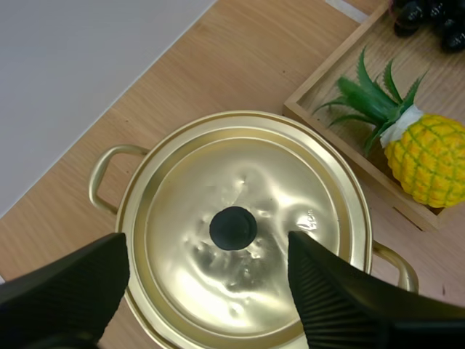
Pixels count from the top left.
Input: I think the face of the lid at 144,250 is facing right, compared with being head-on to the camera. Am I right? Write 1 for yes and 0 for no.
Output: 0
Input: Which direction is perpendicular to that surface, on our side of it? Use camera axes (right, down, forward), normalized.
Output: [-0.17, -0.20, -0.97]
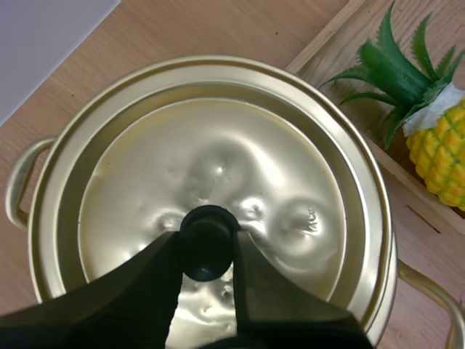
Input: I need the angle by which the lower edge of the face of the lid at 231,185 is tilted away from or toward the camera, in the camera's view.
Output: away by 2°
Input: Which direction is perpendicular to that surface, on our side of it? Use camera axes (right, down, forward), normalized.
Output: [-0.04, 0.00, -1.00]
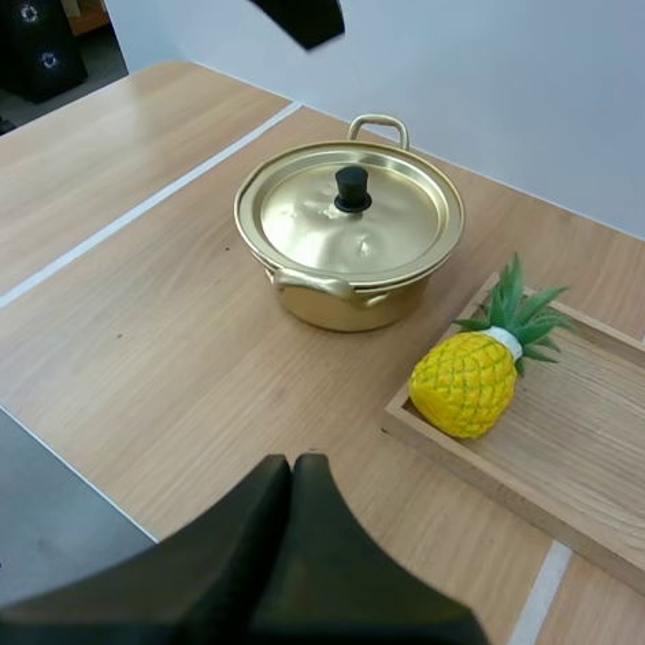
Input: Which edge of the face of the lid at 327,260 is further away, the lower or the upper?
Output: upper
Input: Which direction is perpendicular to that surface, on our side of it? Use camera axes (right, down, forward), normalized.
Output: [-0.01, -0.66, -0.75]
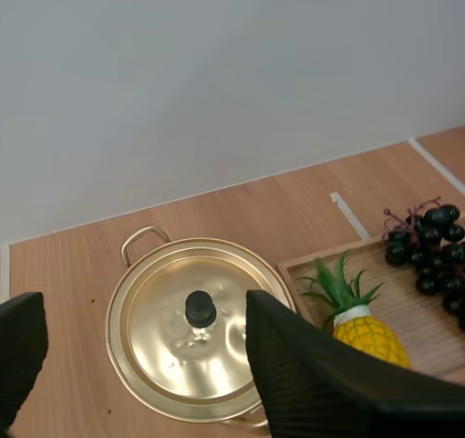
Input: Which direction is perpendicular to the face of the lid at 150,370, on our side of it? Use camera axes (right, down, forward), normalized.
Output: [0.01, -0.61, -0.79]
